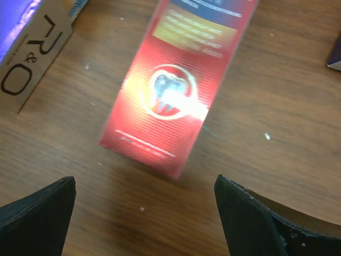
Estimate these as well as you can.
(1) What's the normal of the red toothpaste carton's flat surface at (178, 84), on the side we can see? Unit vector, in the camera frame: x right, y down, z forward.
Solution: x=0.02, y=-0.09, z=-1.00
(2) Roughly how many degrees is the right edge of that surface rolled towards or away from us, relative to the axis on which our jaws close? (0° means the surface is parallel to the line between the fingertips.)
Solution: Towards by 4 degrees.
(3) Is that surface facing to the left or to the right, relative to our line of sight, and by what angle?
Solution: Right by 3 degrees.
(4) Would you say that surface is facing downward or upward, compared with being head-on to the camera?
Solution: Up.
